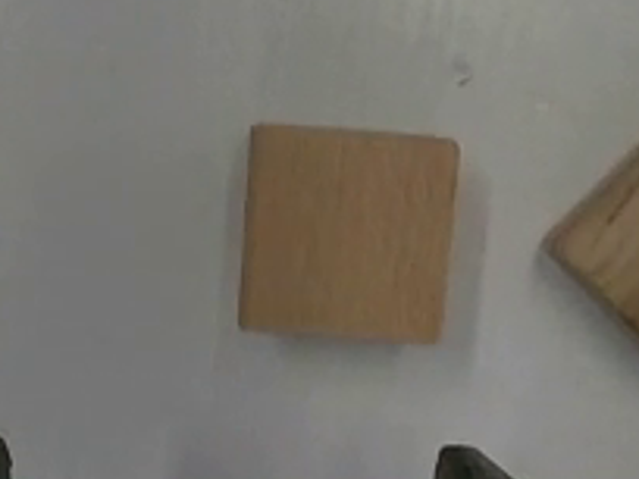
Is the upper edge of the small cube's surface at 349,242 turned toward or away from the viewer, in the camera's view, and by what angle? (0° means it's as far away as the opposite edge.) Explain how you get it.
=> Normal (right, down, forward): (0.02, 0.11, -0.99)
Result: Toward by 6 degrees.
